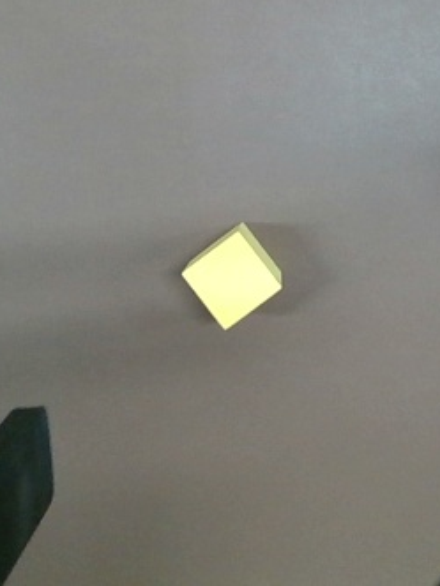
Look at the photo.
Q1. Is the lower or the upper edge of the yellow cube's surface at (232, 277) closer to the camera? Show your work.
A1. Normal (right, down, forward): (-0.13, 0.23, -0.97)
Result: The upper edge.

